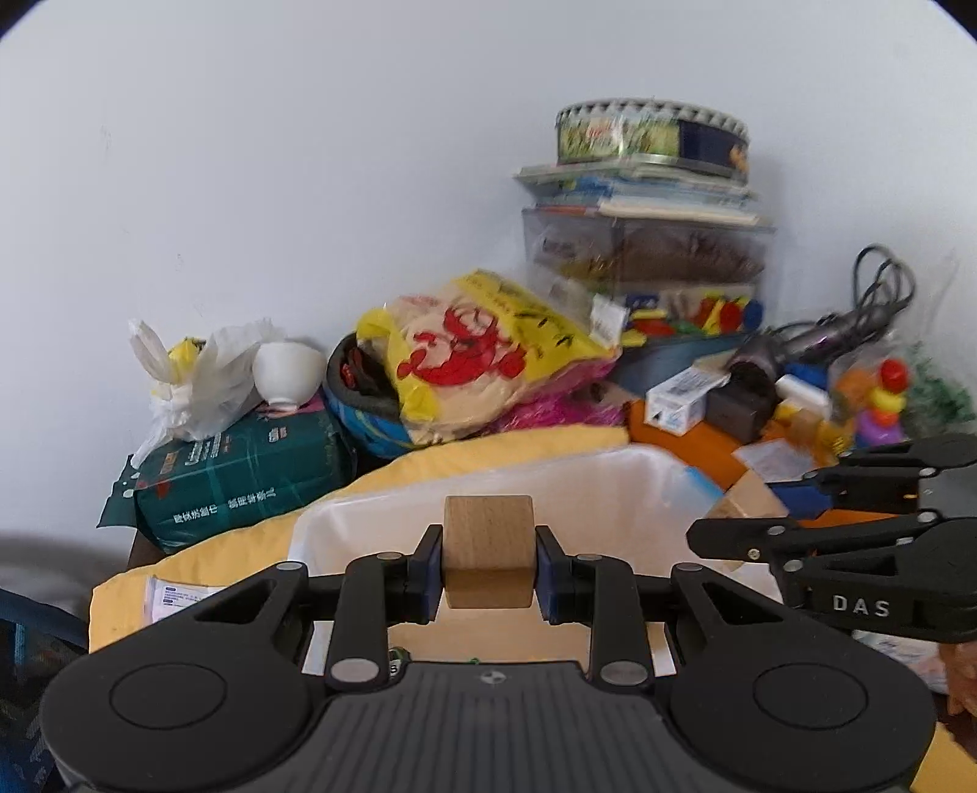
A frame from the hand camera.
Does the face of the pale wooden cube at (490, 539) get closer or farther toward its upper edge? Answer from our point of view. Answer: Farther.
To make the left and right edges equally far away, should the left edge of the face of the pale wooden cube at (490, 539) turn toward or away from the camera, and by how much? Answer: Turn it toward the camera by 2 degrees.
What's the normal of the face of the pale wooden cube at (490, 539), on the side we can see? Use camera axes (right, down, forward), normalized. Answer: (-0.03, -0.78, -0.63)
